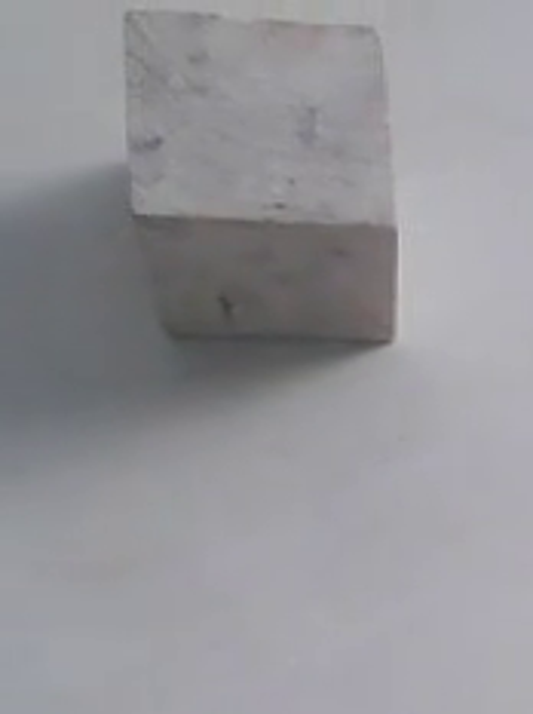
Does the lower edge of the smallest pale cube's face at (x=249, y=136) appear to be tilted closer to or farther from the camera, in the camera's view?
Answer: closer
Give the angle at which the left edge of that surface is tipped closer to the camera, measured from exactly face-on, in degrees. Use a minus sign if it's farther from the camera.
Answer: -3
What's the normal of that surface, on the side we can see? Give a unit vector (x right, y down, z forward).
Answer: x=-0.05, y=-0.46, z=-0.89
